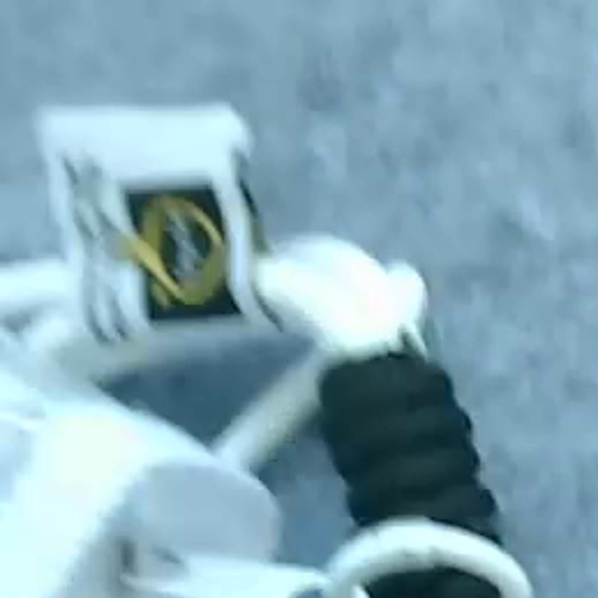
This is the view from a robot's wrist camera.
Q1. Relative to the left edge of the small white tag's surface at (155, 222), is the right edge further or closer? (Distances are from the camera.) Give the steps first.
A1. Normal (right, down, forward): (-0.55, 0.13, -0.82)
Result: closer

